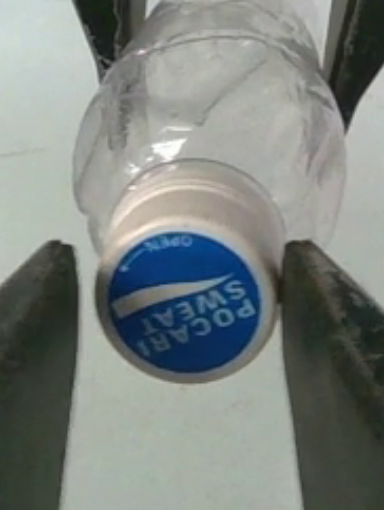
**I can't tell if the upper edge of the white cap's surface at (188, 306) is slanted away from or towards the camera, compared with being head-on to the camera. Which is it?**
towards

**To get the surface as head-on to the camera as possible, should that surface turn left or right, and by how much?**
turn it right by 4°

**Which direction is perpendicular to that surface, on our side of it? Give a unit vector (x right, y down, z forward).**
(-0.06, 0.38, -0.92)

